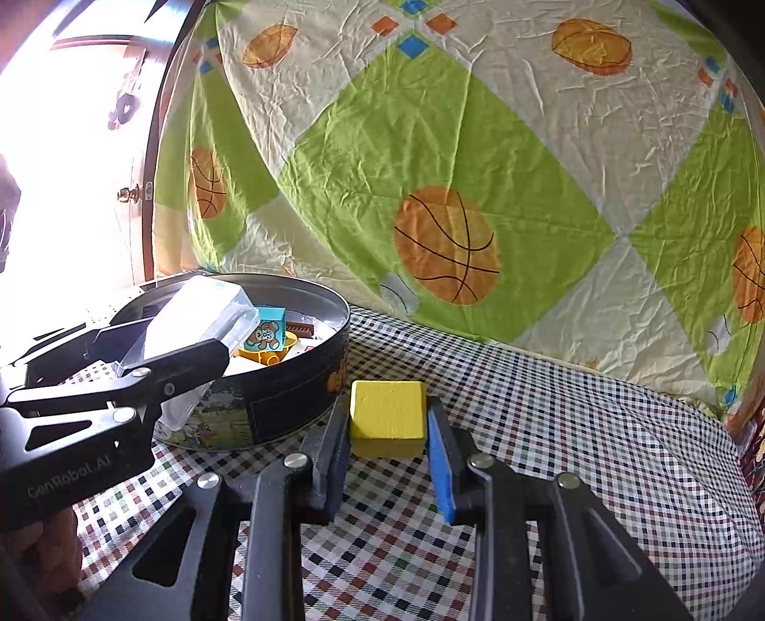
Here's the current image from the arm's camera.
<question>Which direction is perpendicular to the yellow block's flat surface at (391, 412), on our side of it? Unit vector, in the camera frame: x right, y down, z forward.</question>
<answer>(-0.01, -0.64, -0.77)</answer>
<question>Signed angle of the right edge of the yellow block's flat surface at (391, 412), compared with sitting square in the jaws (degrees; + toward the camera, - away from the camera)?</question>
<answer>1</answer>
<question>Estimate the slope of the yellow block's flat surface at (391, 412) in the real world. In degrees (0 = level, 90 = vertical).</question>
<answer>30 deg</answer>
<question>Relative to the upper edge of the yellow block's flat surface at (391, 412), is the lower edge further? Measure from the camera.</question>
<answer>nope</answer>
